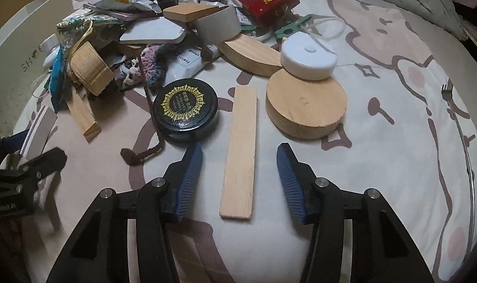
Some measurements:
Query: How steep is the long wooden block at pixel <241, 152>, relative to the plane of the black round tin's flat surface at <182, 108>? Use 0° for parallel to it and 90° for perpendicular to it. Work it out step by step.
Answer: Ends: upper <245, 86>; lower <236, 218>
Axis, lower to upper (right, down, forward): [0.07, -0.88, 0.46]
Other normal: [0.04, -0.43, -0.90]
Result: 2 degrees
